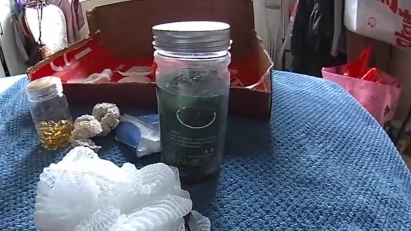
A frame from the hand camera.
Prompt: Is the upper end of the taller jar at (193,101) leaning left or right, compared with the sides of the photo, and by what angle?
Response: left by 2°

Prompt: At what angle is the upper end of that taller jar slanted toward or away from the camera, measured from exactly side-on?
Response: toward the camera by 25°

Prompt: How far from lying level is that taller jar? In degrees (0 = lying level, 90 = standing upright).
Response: 87°

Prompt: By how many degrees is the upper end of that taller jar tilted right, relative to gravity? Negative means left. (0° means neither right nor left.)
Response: -1

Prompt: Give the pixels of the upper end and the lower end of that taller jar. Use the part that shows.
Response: (187,21) and (192,181)

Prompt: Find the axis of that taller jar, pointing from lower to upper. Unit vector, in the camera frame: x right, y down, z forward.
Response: x=0.02, y=-0.90, z=-0.43

